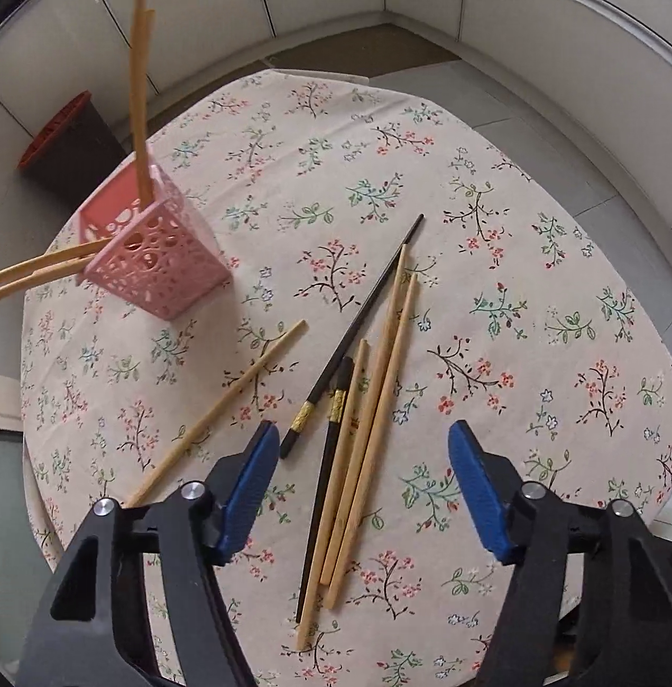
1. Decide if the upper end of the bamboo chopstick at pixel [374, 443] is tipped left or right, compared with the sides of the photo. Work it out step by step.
Ends: upper [415, 274]; lower [328, 608]
Result: right
